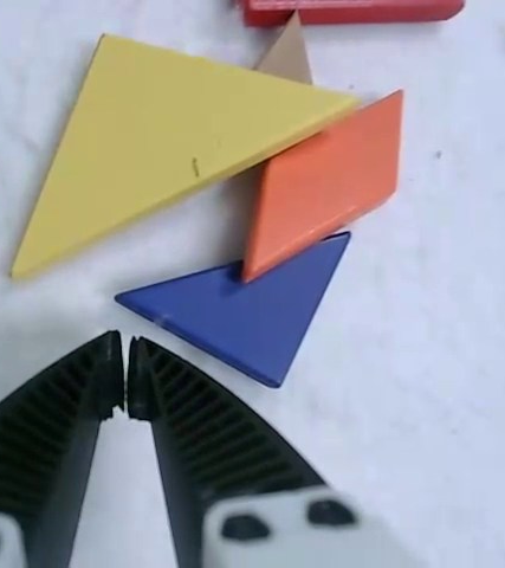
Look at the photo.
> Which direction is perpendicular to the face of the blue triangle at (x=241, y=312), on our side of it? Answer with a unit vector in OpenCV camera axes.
[0.34, -0.11, -0.93]
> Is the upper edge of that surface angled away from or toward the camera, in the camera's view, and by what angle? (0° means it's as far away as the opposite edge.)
away from the camera by 3 deg
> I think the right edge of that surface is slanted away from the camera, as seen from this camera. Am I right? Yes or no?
yes
